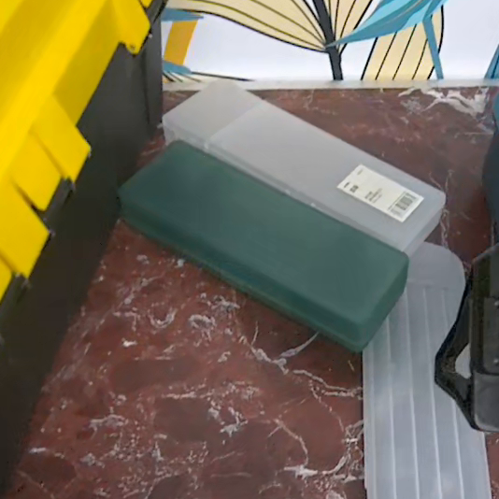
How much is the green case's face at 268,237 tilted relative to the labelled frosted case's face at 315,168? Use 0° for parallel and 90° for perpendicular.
2°
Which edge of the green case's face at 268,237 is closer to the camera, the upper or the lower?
Lower
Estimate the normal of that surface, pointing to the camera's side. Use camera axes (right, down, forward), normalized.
(-0.03, -0.72, -0.70)
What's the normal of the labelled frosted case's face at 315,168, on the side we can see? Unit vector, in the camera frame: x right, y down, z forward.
(-0.01, -0.74, -0.67)
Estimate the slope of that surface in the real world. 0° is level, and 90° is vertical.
6°
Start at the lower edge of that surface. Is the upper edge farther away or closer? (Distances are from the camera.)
Farther away
